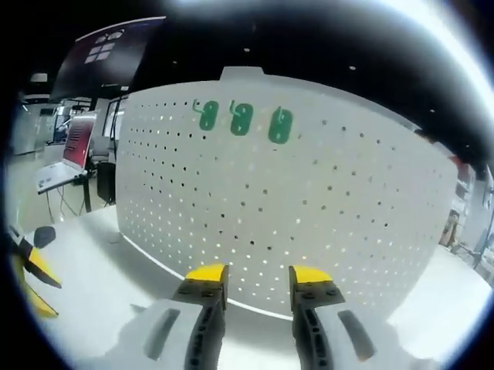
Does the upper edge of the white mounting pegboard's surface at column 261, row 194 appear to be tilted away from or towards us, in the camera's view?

towards us

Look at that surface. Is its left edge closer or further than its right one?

further

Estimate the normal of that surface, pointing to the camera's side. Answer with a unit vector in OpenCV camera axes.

x=-0.30, y=0.13, z=-0.95

